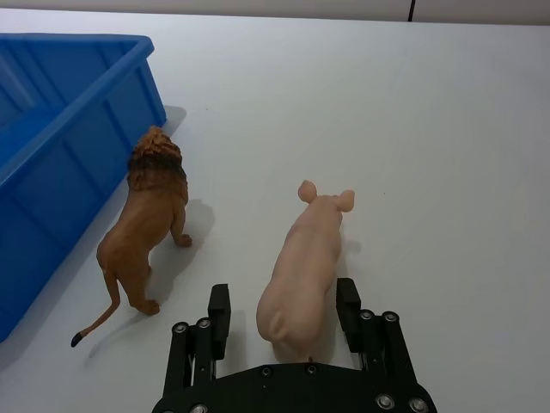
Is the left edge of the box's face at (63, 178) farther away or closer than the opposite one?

closer

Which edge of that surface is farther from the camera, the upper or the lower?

the lower edge

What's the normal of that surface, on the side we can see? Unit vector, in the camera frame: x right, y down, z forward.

[0.97, 0.19, -0.14]

